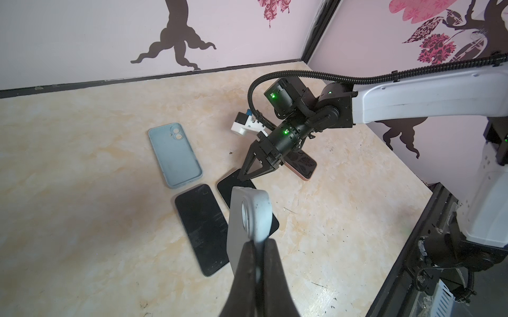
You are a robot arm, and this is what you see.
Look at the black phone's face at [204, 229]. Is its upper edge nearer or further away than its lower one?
Further away.

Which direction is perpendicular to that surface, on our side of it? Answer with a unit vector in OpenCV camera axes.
x=0.27, y=-0.50, z=-0.82

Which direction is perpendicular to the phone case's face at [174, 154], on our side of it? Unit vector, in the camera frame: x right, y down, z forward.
x=0.27, y=-0.52, z=-0.81

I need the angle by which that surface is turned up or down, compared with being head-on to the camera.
32 degrees up.

